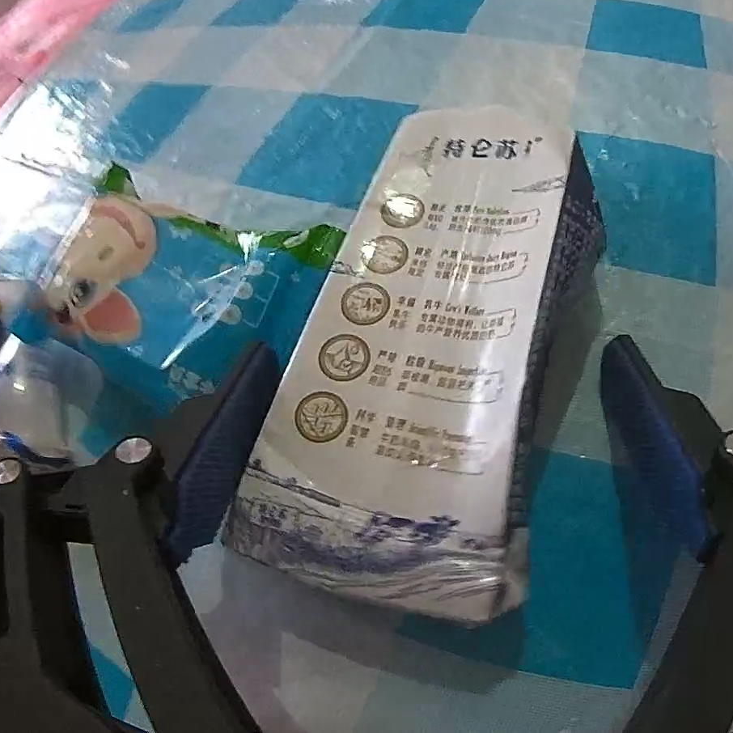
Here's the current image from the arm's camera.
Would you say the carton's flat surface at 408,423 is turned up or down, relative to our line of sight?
Up.
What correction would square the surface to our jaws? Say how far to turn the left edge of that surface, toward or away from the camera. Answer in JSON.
{"turn": "toward", "degrees": 11}
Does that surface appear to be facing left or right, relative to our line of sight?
Left.
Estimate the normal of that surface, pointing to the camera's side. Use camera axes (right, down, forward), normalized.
x=-0.30, y=-0.47, z=-0.83
